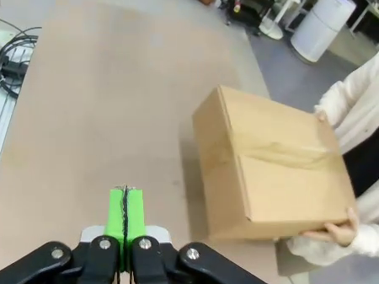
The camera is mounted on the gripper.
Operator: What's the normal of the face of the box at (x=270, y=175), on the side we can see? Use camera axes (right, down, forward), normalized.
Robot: (0.49, -0.48, -0.73)
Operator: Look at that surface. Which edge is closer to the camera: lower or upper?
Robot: lower
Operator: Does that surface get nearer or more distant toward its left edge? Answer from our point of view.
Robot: nearer
